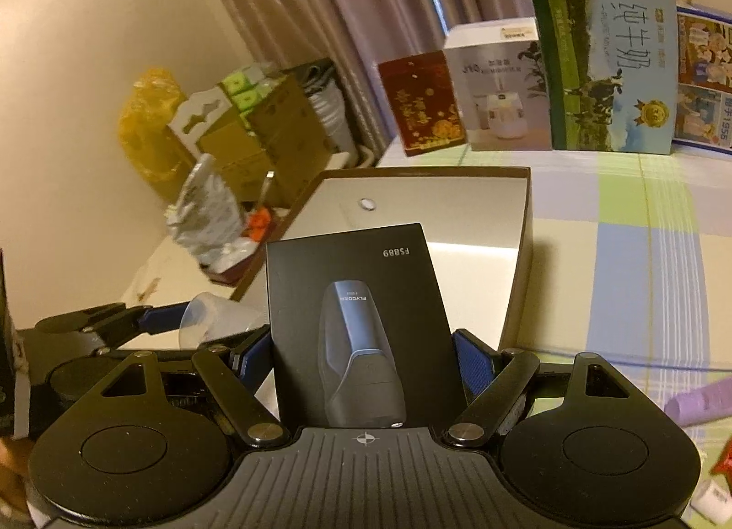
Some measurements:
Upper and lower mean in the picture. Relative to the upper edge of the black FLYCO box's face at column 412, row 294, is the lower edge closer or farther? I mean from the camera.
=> Closer
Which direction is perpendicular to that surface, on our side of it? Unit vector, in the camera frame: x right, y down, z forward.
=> x=0.01, y=-0.43, z=-0.90
